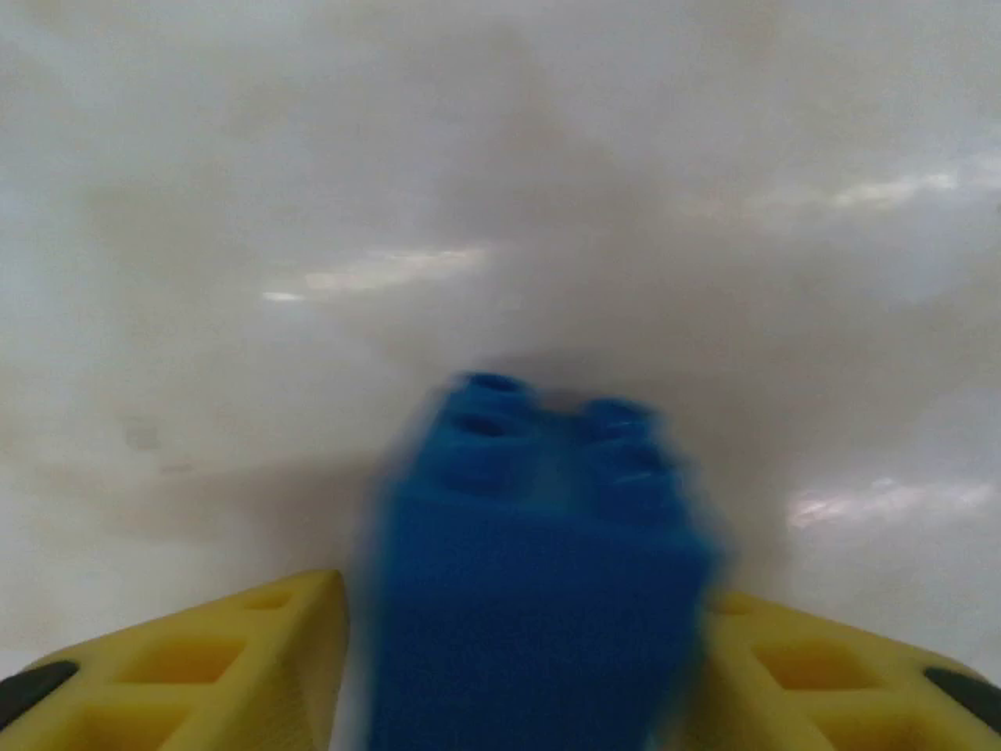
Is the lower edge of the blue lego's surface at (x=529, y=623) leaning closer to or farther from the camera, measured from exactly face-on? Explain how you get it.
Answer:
Normal (right, down, forward): x=-0.08, y=0.29, z=-0.95
Result: Farther from the camera
